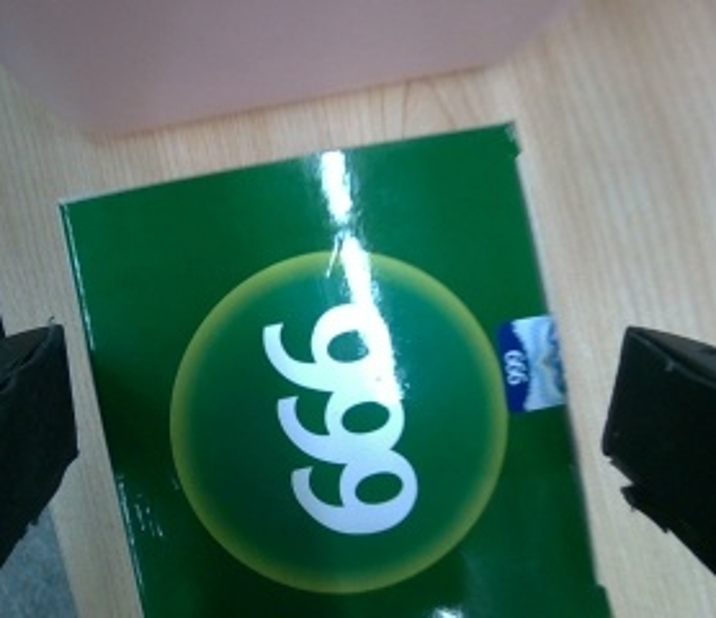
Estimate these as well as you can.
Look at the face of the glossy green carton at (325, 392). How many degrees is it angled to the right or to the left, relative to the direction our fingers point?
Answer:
right by 2 degrees
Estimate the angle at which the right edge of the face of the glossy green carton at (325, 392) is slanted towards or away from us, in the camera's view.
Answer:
away by 6 degrees
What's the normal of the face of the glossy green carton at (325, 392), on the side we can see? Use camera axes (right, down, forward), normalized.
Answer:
[0.16, -0.01, -0.99]
